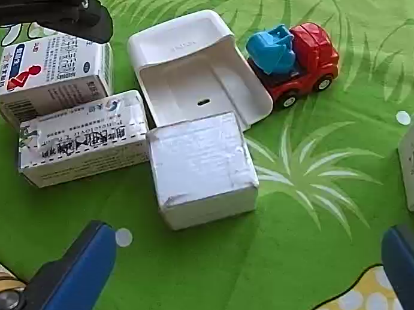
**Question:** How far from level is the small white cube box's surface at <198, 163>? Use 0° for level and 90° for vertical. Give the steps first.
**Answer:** Normal (right, down, forward): (-0.05, -0.46, -0.89)
Up: (-0.07, -0.45, -0.89)
Result: 1 degree

